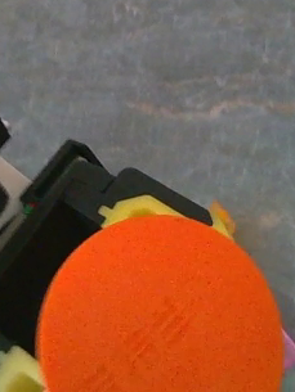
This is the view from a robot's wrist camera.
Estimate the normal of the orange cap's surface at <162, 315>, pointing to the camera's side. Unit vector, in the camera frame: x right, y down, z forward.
[-0.02, -0.43, -0.90]

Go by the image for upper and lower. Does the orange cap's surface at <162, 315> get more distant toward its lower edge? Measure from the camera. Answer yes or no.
No

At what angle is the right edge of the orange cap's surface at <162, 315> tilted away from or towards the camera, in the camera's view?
0°

